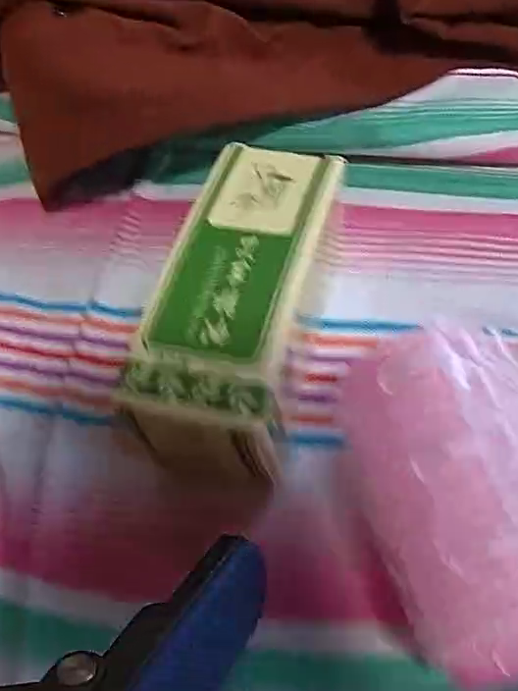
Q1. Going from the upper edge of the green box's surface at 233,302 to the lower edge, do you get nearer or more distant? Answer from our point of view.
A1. nearer

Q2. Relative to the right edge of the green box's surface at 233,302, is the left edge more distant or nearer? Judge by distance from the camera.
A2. more distant

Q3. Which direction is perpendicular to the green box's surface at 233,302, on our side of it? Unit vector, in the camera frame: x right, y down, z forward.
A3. x=-0.15, y=-0.50, z=-0.85

